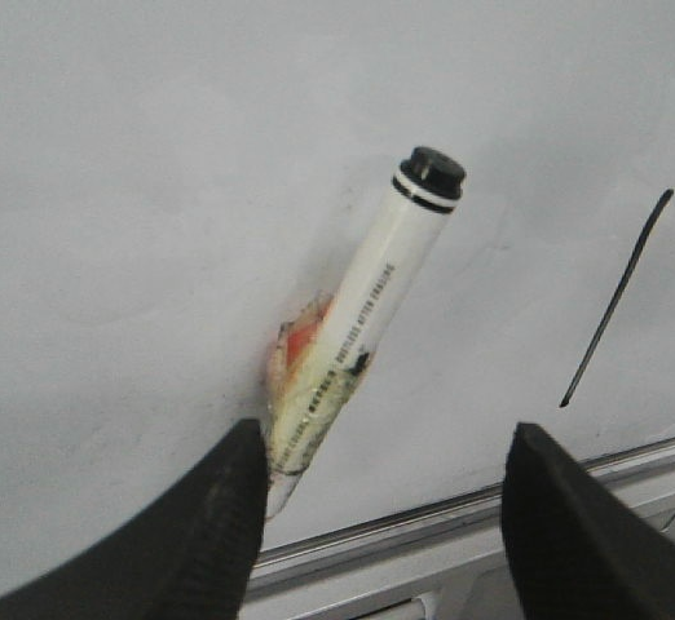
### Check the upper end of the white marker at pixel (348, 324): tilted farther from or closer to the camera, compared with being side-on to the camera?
Closer to the camera.

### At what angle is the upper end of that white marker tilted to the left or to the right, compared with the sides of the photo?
28 degrees to the right.

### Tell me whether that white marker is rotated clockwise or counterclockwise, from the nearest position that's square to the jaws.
Clockwise.

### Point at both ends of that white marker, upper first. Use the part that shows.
(440, 153) and (250, 506)

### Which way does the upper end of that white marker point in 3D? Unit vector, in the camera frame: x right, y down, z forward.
x=0.40, y=-0.78, z=-0.49

